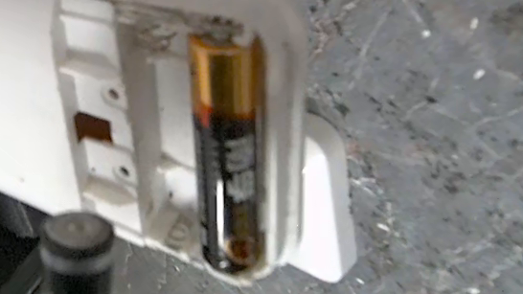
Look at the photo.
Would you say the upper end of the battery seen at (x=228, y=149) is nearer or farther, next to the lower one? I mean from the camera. Nearer.
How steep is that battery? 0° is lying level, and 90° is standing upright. 3°.
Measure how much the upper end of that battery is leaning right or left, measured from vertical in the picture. 3° left.
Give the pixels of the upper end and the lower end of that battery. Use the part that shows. (x=221, y=32) and (x=235, y=272)
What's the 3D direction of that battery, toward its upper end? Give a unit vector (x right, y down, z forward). [-0.01, -0.79, -0.61]
